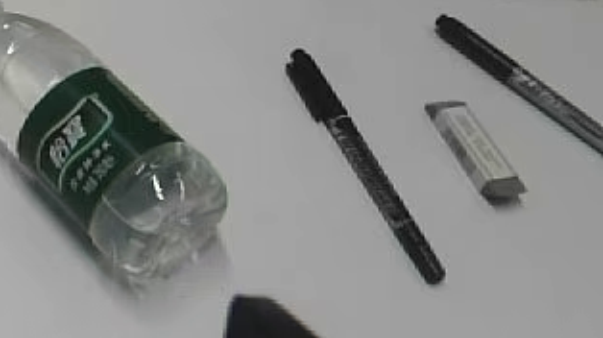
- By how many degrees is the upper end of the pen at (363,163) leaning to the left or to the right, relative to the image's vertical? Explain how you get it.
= Ends: upper (291,52); lower (440,281)
Result: Left by 33 deg.
